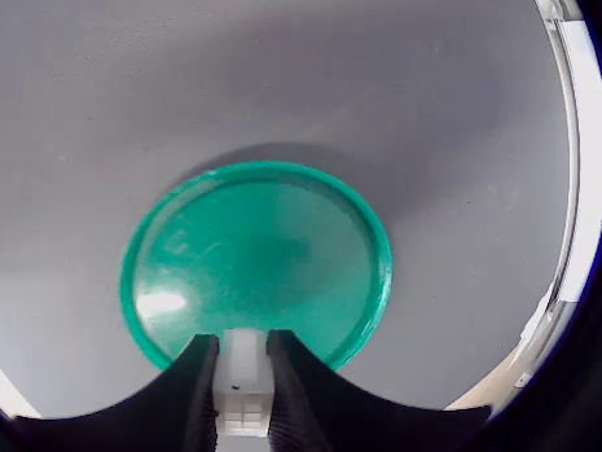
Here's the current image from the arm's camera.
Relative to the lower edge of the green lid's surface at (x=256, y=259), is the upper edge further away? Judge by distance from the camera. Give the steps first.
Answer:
Normal (right, down, forward): x=0.23, y=0.19, z=-0.95
Result: No.
